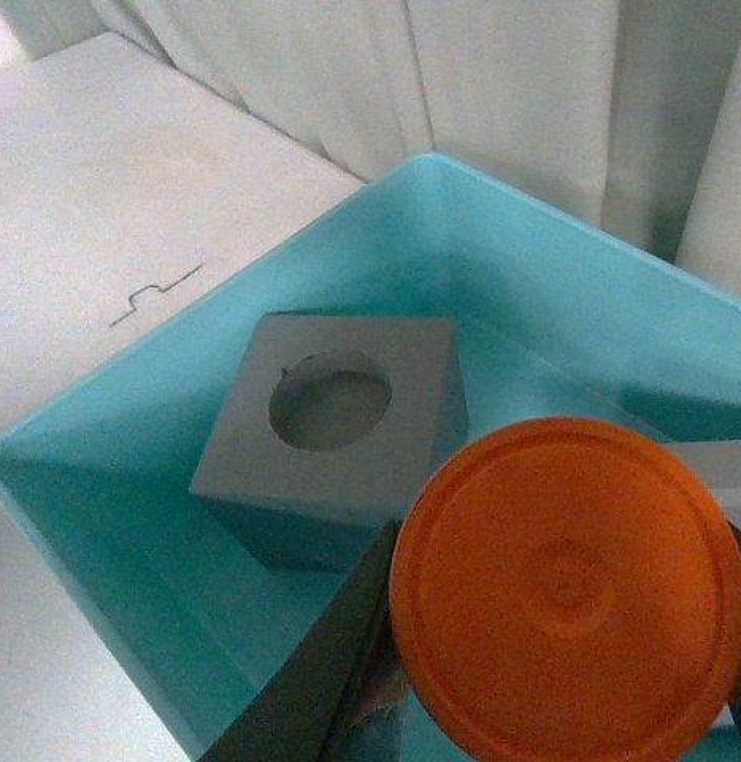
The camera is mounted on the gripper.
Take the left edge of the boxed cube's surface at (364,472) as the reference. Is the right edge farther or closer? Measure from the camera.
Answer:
Closer.
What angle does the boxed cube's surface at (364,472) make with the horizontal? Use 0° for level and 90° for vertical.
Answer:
3°.
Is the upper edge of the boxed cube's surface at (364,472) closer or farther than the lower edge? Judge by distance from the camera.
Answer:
Farther.
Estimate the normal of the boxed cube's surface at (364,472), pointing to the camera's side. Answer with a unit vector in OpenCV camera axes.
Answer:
x=-0.13, y=-0.59, z=-0.80
